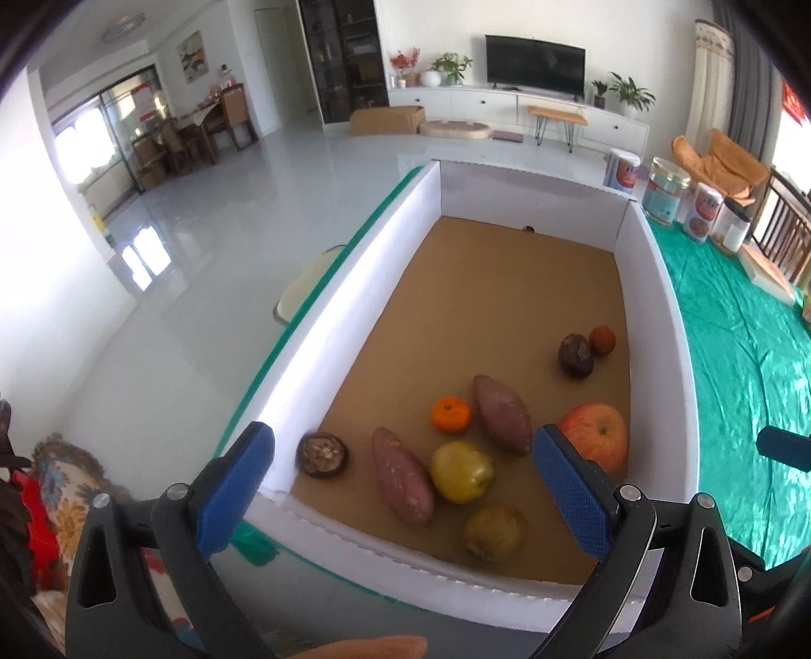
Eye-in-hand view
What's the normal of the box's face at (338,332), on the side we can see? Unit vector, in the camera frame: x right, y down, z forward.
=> x=0.93, y=0.24, z=-0.27
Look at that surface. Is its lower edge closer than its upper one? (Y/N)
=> N
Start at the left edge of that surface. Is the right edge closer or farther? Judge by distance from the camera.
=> Farther.
